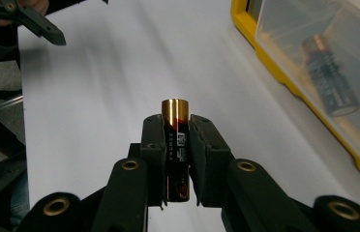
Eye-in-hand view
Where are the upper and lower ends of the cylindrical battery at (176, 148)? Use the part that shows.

(175, 98) and (178, 201)

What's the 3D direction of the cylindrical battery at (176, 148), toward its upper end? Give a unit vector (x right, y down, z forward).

[-0.03, -0.95, 0.30]

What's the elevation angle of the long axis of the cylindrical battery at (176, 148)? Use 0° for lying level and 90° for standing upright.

10°

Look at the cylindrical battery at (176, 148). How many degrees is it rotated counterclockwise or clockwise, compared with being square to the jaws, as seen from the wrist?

0°

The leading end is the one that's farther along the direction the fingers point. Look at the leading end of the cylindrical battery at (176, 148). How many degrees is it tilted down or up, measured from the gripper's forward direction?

54° up

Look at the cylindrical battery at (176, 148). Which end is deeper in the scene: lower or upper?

upper

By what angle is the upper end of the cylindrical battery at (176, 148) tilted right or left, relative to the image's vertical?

2° left

